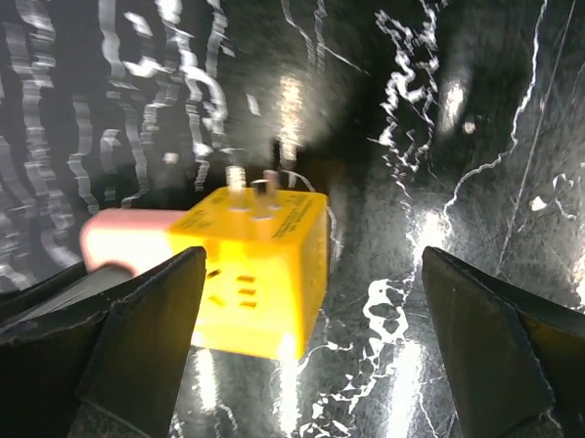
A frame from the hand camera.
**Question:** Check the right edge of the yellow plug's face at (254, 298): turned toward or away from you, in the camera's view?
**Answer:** Toward.

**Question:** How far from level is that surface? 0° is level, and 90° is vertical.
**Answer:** 2°.

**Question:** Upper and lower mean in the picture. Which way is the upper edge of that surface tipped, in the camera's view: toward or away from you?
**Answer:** Toward.

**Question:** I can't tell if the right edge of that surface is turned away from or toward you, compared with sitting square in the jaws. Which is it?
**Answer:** Toward.

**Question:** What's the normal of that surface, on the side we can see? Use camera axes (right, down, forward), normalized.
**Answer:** [-0.31, 0.42, -0.85]

